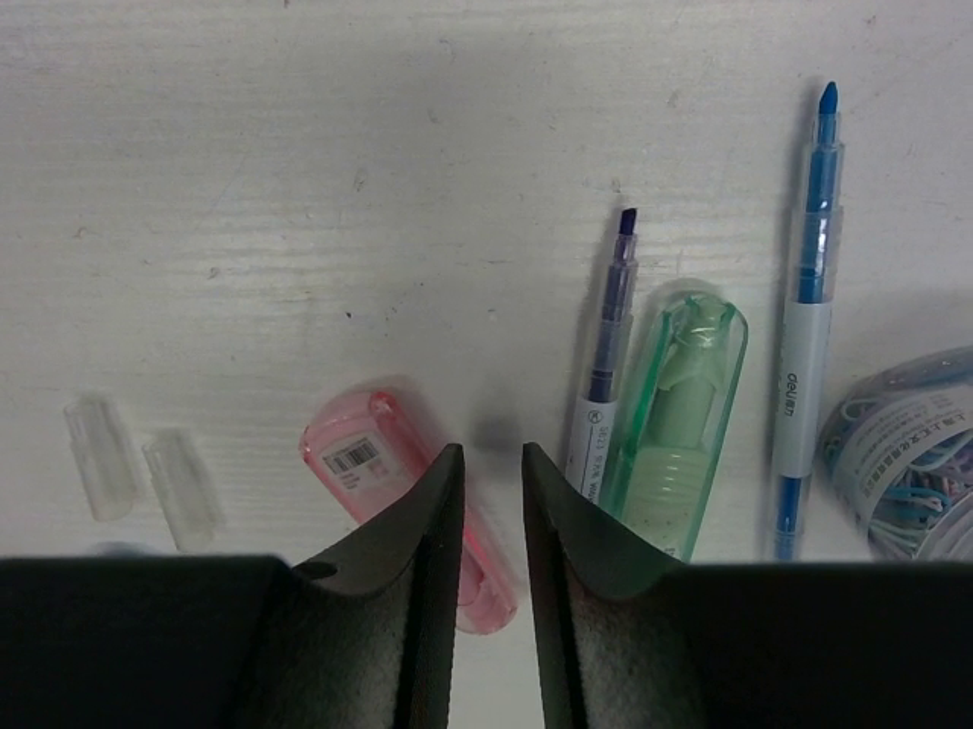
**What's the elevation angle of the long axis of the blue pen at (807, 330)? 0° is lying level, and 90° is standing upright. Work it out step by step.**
Ends: upper (832, 82); lower (781, 560)
Axis, lower to upper (right, down, forward): (-0.12, -0.91, -0.39)
Up: (-0.02, 0.43, -0.90)
Result: 2°.

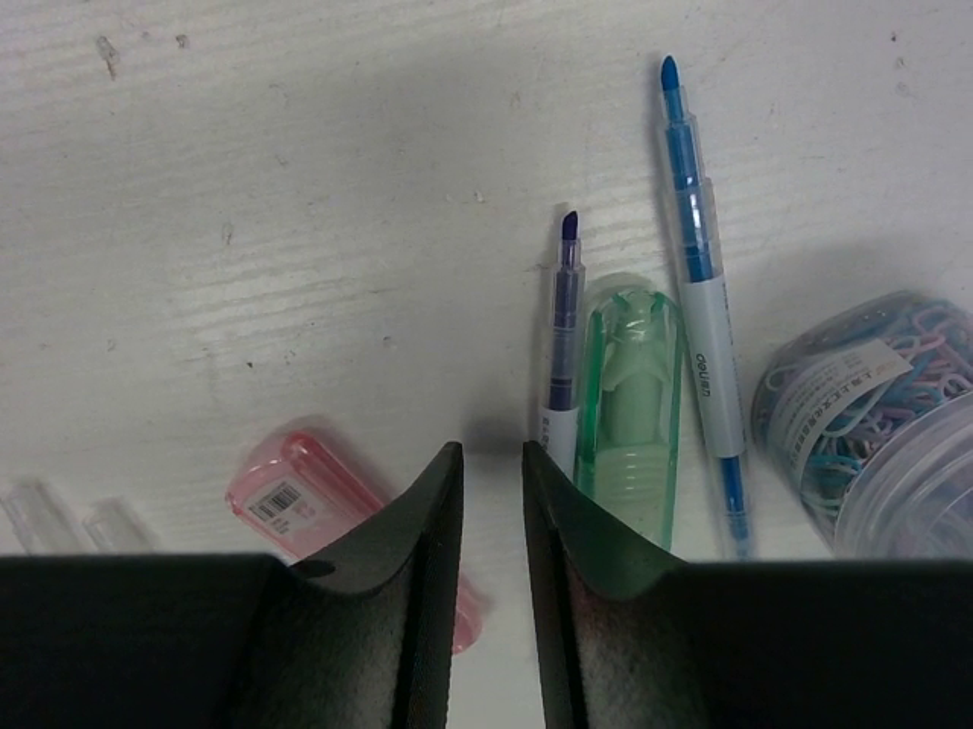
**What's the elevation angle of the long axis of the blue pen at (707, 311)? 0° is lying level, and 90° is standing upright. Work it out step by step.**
Ends: upper (670, 56); lower (740, 558)
Axis, lower to upper (right, down, forward): (-0.27, -0.89, -0.37)
Up: (0.01, 0.43, -0.90)
Result: 3°.

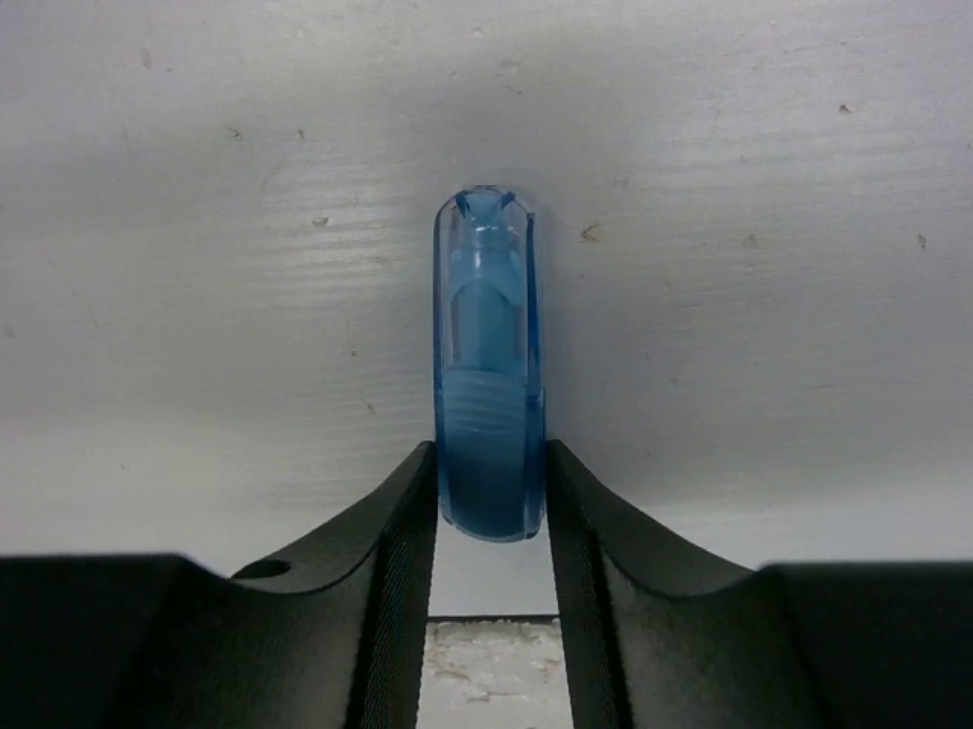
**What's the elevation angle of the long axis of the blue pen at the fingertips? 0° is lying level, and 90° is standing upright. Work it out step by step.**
Ends: lower (494, 541); upper (484, 187)
Axis, upper to lower (right, down, forward): (0.03, 0.95, 0.32)
Up: (-0.11, 0.45, -0.88)
Result: 8°.

